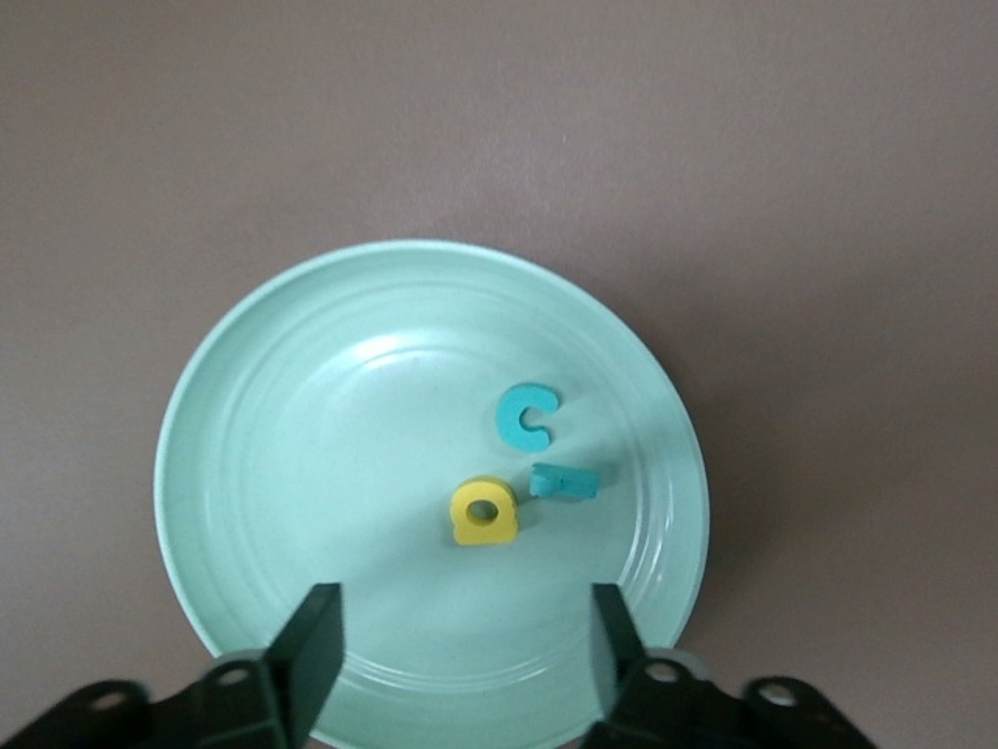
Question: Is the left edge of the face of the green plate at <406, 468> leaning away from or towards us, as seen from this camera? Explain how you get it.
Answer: Normal (right, down, forward): x=-0.08, y=0.17, z=-0.98
Result: Away from us.

